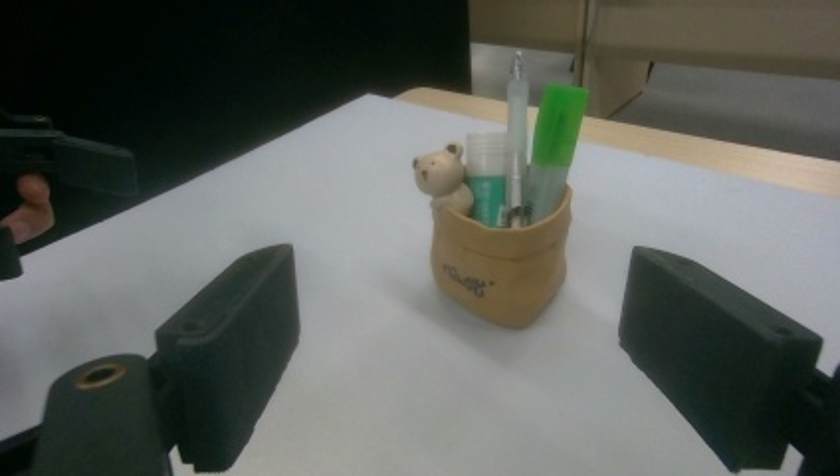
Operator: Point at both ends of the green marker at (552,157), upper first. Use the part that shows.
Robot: (568,86) and (536,224)
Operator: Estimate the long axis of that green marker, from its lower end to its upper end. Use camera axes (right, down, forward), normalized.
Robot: (0.11, -0.91, -0.39)
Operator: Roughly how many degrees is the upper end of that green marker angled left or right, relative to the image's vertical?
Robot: 13 degrees right
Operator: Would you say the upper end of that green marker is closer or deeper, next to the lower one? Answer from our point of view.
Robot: closer
